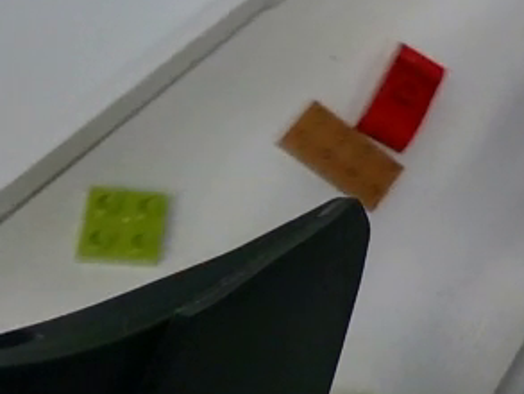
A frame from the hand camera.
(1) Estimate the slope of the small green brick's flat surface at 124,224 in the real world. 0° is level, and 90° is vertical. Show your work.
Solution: Normal (right, down, forward): x=0.15, y=-0.22, z=-0.96
Up: x=0.18, y=-0.23, z=-0.96
Result: 2°
